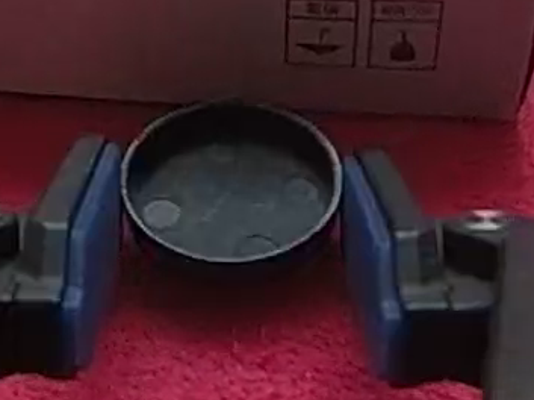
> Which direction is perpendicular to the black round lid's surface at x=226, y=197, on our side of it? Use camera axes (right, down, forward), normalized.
x=0.03, y=-0.56, z=-0.83
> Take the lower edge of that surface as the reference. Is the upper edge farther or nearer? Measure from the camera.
farther
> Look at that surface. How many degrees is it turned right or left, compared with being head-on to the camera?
0 deg
